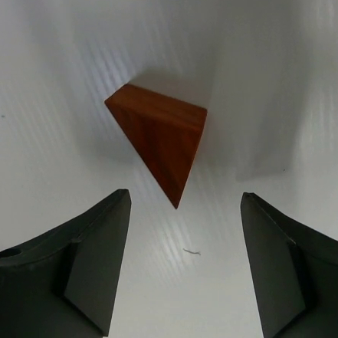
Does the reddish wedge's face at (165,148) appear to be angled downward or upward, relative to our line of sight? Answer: down
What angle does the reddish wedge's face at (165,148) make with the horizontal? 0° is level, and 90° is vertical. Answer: 2 deg
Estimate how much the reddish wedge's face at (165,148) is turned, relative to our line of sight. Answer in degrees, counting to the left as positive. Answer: 11
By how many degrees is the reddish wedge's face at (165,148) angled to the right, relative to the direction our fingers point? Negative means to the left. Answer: -7
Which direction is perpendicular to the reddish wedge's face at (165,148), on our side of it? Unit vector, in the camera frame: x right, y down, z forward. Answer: x=-0.16, y=0.49, z=-0.86
